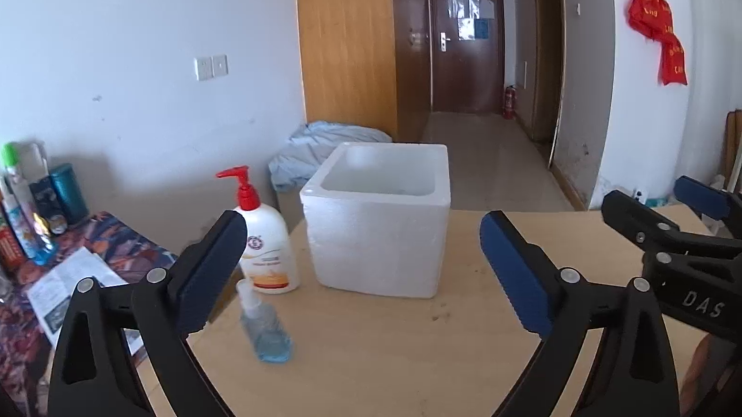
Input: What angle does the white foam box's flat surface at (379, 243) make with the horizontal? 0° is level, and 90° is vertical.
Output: 90°
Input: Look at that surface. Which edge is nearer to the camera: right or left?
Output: Right
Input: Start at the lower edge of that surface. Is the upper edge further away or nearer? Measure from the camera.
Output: Nearer
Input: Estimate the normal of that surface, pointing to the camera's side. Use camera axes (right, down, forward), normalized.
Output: (-0.21, 0.55, -0.81)
